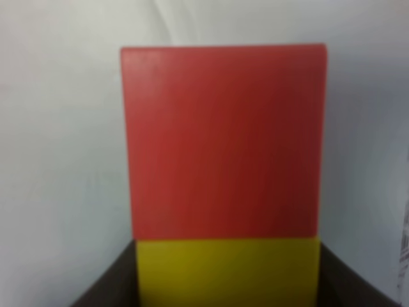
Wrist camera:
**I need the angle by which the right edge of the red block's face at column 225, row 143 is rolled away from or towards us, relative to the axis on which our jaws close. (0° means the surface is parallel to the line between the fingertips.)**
Towards by 1 degree.

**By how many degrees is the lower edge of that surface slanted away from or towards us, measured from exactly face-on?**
Away by 16 degrees.

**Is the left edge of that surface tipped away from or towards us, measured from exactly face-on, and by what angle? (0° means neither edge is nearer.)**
Towards by 3 degrees.

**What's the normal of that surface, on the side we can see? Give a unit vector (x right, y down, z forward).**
x=0.01, y=0.31, z=-0.95

